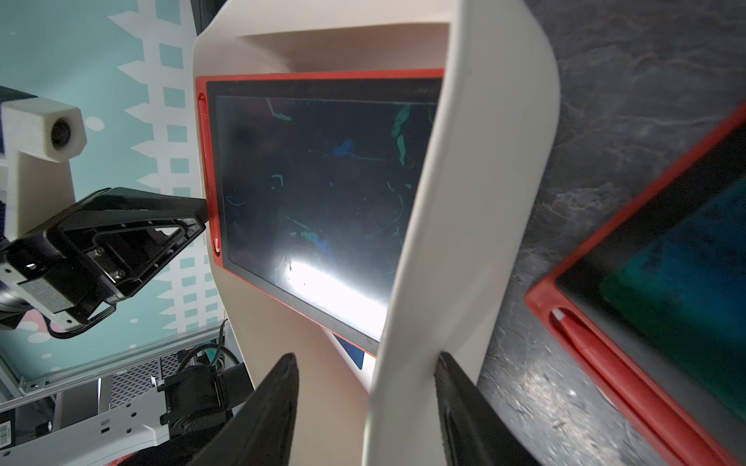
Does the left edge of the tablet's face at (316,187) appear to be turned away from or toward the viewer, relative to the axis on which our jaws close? away
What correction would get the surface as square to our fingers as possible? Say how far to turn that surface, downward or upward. turn it 15 degrees down
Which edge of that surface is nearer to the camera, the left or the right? right
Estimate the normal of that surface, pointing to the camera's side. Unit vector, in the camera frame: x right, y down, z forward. x=-0.55, y=0.17, z=-0.82
